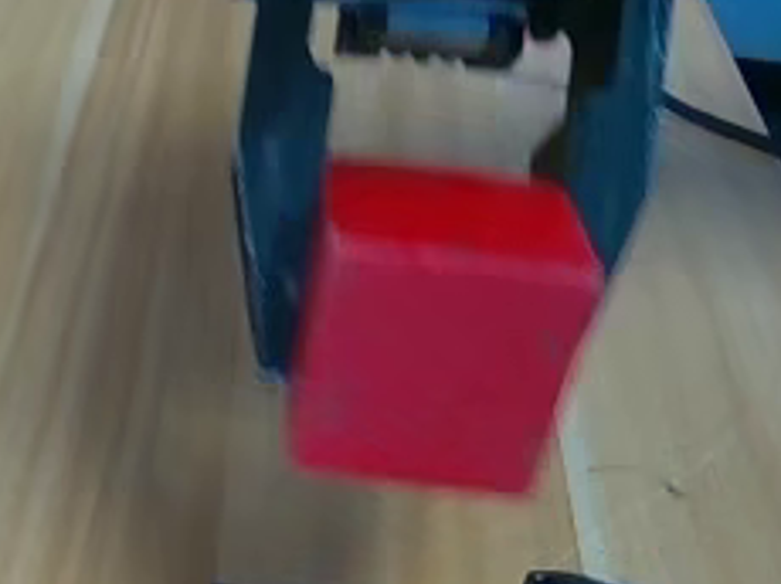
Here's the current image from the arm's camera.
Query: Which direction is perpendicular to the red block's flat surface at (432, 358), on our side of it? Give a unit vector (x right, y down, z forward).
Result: x=0.01, y=0.42, z=-0.91
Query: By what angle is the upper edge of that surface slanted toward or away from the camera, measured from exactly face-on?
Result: Toward by 28°.
